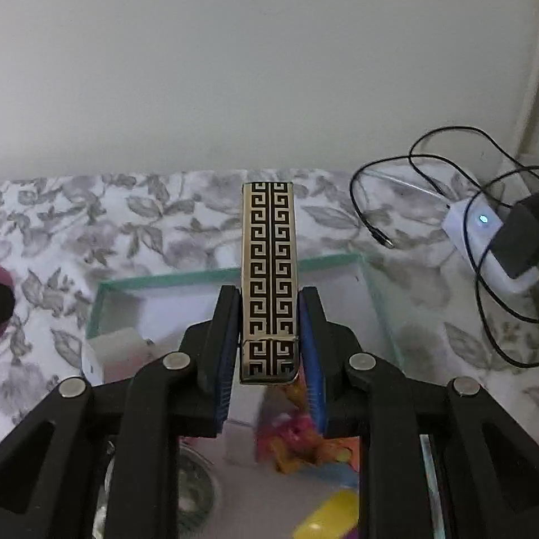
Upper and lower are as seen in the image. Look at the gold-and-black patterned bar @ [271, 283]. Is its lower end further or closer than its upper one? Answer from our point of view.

closer

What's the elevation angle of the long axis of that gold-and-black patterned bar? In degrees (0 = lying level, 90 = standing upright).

11°

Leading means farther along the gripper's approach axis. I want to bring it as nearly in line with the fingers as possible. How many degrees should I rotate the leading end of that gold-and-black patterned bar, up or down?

turn it 40° down

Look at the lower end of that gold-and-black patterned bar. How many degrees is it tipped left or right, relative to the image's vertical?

1° right

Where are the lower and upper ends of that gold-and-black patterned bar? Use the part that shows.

[272, 383] and [269, 182]

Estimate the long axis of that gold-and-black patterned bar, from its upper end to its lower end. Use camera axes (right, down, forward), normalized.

(0.02, 0.91, -0.42)

